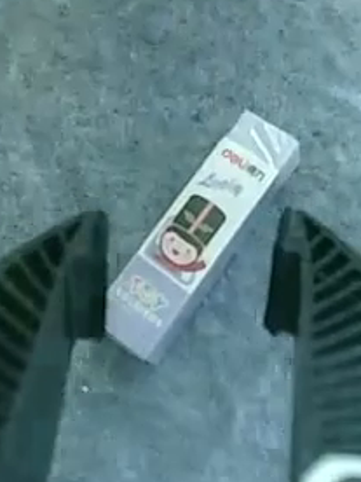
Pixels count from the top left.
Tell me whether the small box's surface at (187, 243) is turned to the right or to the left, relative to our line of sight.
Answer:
to the left
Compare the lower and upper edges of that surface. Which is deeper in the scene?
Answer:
the upper edge
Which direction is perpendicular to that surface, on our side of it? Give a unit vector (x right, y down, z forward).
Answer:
(-0.16, -0.23, -0.96)
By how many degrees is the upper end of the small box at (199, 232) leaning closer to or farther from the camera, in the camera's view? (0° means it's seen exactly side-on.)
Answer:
farther from the camera by 7°
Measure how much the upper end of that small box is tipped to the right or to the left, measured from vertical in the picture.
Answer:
to the right by 36°
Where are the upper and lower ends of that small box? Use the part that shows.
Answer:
(276, 125) and (119, 344)
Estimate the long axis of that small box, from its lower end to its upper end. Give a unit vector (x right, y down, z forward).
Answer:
(0.59, -0.80, 0.09)
